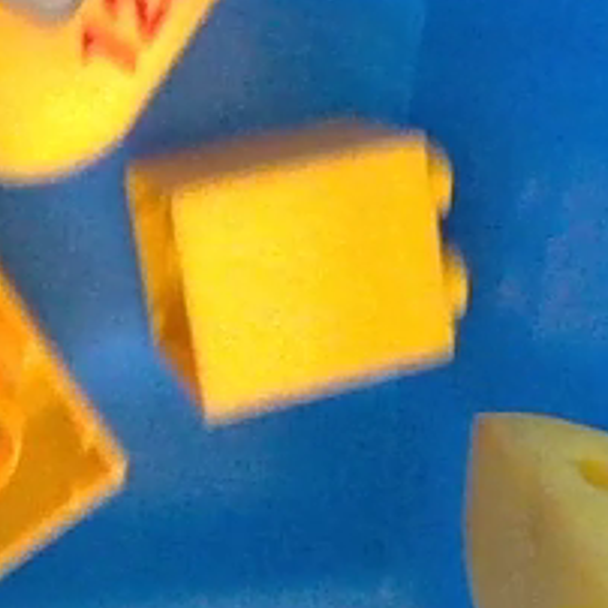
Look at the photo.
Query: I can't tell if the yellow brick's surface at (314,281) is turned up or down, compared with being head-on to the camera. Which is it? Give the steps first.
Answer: Normal (right, down, forward): (0.33, 0.21, -0.92)
Result: Down.
